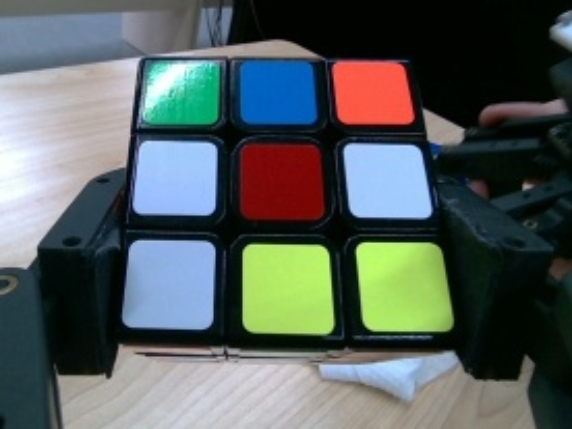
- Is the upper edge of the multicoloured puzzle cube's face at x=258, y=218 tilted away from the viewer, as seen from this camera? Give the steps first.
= Normal (right, down, forward): x=0.10, y=-0.35, z=-0.93
Result: Yes.
